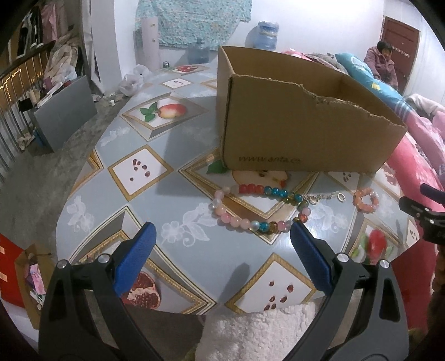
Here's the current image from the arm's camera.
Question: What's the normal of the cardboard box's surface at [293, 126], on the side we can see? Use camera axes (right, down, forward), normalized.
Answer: (0.04, 0.81, -0.58)

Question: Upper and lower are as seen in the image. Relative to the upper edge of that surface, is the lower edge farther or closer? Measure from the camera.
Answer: farther

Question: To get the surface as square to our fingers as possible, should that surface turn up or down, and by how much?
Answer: turn it 38° up

